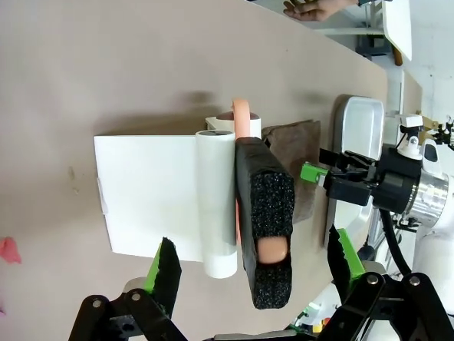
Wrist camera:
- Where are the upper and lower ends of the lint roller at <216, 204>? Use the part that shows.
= <213, 130> and <220, 278>
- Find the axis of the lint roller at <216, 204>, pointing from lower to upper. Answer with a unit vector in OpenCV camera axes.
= (-0.02, -0.96, -0.27)
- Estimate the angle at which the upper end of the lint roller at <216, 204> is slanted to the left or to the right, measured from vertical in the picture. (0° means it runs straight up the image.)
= 2° left
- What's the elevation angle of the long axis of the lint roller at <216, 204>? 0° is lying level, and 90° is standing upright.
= 0°
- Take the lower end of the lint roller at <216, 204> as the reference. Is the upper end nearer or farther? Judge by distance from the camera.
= nearer
